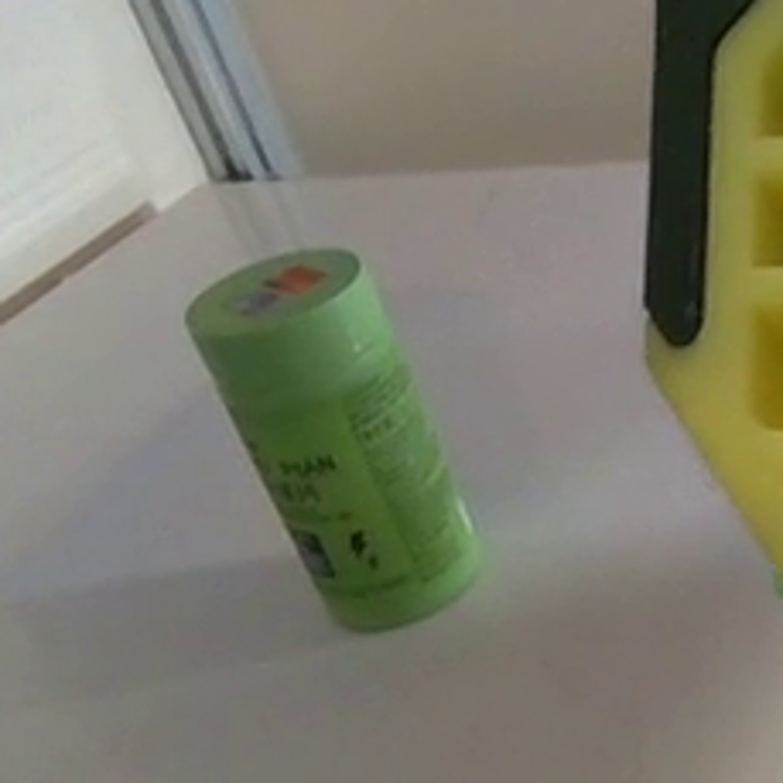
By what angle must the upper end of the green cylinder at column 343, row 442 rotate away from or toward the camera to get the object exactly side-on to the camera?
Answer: Turn it 28° away from the camera
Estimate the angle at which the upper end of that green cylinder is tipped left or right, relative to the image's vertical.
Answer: 24° left
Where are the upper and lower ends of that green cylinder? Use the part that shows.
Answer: column 262, row 262 and column 423, row 617
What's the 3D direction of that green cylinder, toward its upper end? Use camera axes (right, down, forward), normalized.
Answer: [-0.33, -0.84, -0.44]
